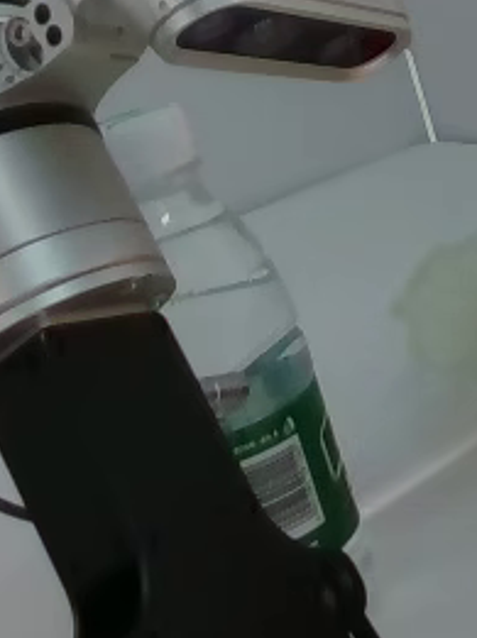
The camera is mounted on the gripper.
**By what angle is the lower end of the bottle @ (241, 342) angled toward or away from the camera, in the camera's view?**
away from the camera by 9°

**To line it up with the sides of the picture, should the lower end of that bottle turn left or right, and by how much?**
turn it left by 23°

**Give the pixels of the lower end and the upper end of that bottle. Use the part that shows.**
(343, 579) and (140, 109)

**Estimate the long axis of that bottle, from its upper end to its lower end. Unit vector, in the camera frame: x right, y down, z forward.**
(0.39, 0.91, 0.14)

